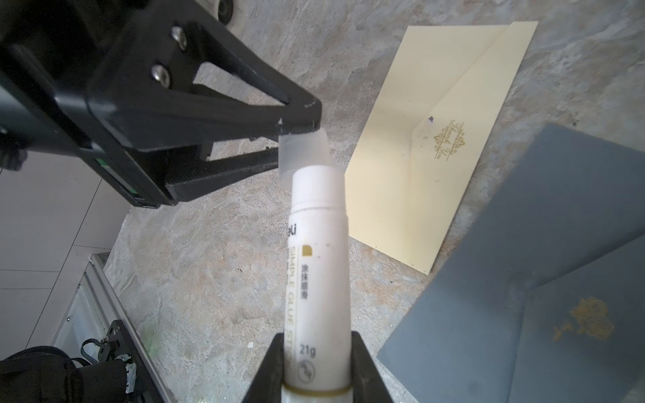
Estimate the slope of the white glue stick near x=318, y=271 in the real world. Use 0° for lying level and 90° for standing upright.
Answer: 1 degree
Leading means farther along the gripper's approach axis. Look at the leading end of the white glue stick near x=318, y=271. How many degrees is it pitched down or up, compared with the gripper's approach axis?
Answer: 47 degrees up
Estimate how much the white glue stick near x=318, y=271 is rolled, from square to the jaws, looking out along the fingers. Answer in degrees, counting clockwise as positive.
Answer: 1
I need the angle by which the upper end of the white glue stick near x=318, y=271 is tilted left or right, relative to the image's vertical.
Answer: 0 degrees
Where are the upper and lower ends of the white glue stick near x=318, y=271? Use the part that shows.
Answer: x=317, y=165 and x=318, y=402
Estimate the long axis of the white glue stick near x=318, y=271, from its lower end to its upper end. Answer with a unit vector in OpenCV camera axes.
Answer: x=-0.01, y=-0.94, z=0.34
